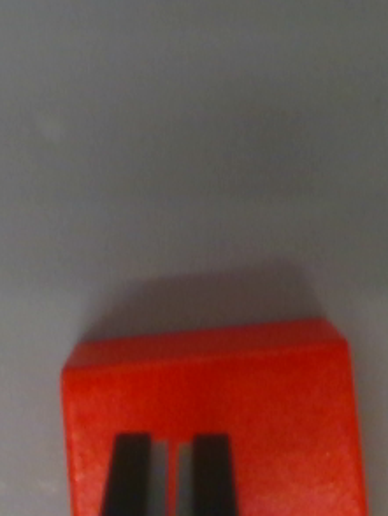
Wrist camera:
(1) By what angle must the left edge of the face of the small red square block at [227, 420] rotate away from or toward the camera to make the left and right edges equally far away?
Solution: Turn it 6° away from the camera.
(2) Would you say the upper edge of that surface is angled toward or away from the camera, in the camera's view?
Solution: Toward the camera.
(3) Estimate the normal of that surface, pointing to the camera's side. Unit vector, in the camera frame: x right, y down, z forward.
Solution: [0.07, 0.09, -0.99]
